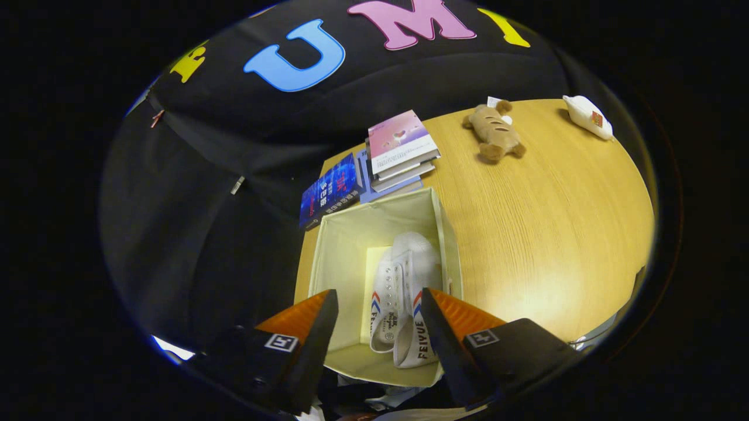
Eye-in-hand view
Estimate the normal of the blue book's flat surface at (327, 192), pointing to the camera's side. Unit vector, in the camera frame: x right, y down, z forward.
(-0.64, -0.34, -0.69)

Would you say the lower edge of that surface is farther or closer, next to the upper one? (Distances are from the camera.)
closer

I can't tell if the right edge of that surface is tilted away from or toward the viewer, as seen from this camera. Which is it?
toward

